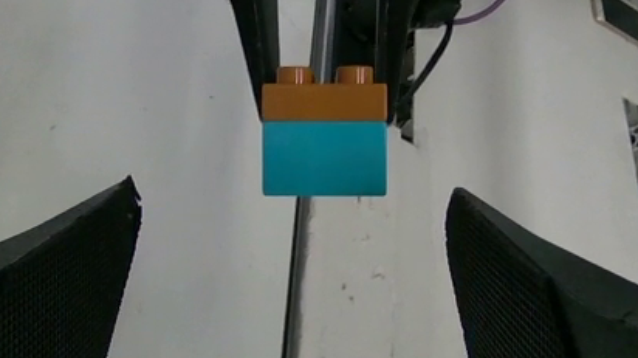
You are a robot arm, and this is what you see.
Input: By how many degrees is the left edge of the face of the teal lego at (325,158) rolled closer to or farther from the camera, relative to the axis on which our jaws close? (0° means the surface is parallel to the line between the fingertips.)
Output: 2° farther.
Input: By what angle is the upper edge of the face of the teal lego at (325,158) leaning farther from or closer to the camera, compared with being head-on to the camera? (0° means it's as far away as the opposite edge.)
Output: 7° closer.
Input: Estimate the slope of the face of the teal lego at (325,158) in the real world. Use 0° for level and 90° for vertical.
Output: 44°.
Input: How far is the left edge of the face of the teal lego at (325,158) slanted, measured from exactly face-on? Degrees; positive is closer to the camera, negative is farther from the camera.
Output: -1
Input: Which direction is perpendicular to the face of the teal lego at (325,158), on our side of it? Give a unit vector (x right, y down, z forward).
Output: (-0.03, 0.15, -0.99)
